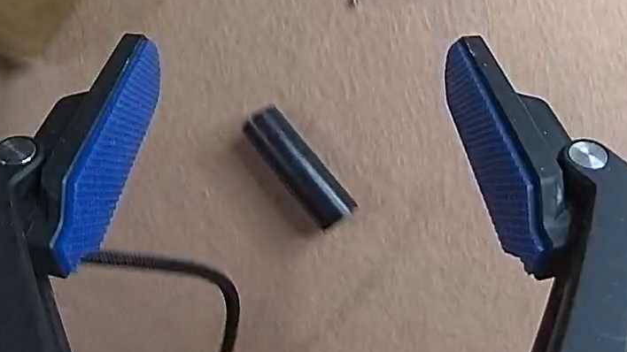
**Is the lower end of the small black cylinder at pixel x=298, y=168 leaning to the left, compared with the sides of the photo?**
nope

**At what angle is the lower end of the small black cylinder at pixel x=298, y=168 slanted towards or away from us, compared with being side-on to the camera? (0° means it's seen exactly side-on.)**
6 degrees towards us

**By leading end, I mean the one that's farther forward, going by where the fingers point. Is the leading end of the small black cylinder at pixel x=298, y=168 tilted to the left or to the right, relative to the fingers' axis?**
to the left

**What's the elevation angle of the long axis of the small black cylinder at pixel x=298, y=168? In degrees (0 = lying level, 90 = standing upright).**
0 degrees

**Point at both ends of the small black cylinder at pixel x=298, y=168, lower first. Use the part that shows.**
x=344, y=223 and x=255, y=111

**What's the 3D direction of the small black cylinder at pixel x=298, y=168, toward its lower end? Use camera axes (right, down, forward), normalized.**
[0.61, 0.79, -0.07]

